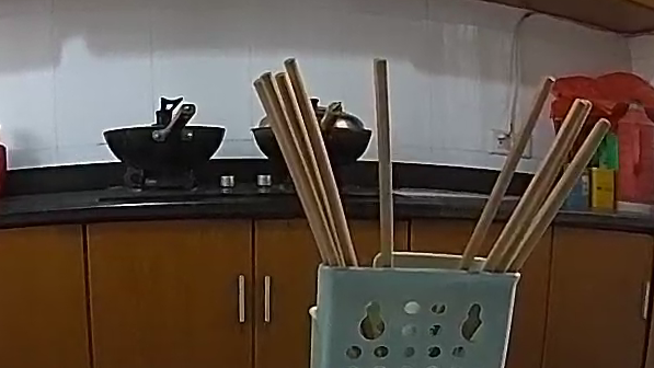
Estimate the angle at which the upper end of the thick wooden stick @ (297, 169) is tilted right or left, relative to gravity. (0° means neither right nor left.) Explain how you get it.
Ends: upper (259, 74); lower (332, 266)
Axis, lower to upper (right, down, forward): [-0.30, -0.89, -0.33]
Up: [0.03, -1.00, -0.02]
Result: 21 degrees left
